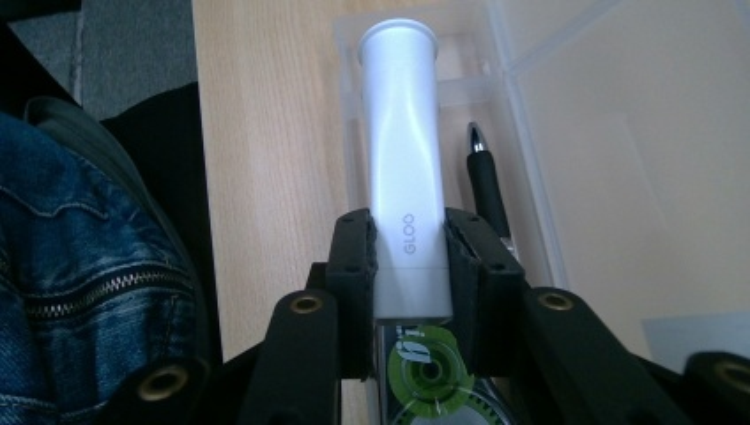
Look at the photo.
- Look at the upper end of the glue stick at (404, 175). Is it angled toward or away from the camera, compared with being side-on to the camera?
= away
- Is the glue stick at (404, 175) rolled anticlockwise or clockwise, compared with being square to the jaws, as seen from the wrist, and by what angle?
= anticlockwise by 3 degrees
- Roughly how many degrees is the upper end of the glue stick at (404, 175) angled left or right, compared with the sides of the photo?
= left by 3 degrees
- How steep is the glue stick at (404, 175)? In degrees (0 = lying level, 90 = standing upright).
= 2 degrees
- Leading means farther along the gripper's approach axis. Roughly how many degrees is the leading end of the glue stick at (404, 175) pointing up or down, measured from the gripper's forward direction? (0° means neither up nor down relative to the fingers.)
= up by 57 degrees
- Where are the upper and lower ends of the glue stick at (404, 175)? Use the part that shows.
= (395, 19) and (413, 322)
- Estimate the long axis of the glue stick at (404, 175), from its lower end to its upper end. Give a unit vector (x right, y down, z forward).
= [-0.03, -0.97, 0.26]
